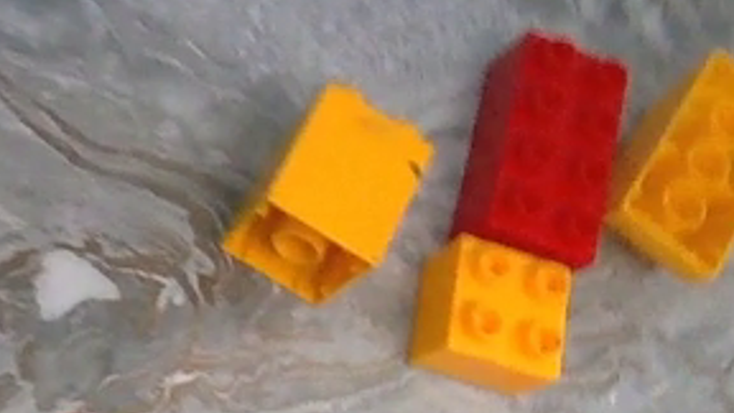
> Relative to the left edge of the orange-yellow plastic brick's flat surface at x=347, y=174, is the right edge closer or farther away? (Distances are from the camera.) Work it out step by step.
Normal (right, down, forward): [0.46, -0.39, -0.80]
Result: Farther away.
